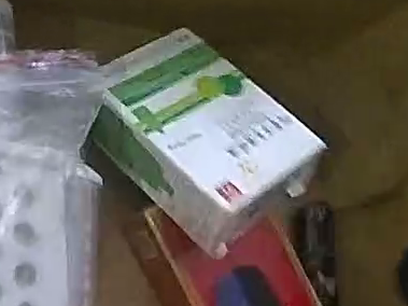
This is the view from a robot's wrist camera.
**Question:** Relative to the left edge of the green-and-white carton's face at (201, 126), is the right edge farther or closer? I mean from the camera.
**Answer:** Farther.

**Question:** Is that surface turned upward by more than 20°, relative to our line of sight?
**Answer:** Yes.

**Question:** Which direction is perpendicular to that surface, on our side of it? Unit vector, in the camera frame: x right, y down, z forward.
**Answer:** [0.27, -0.60, -0.75]

